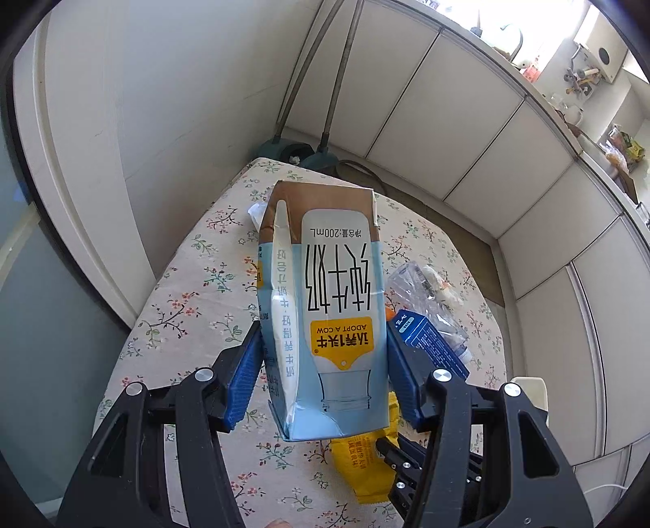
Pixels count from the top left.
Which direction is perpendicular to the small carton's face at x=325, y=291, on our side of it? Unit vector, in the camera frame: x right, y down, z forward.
x=0.06, y=-0.20, z=-0.98
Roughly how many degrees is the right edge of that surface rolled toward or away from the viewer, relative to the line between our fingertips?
away by 2°
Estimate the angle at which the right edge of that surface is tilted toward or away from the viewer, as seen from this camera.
away by 3°
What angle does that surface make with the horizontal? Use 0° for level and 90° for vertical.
28°
